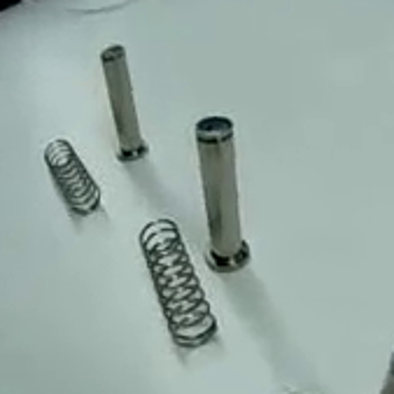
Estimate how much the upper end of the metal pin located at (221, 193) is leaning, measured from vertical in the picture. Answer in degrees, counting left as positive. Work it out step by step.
Ends: upper (213, 117); lower (230, 270)
Result: 6
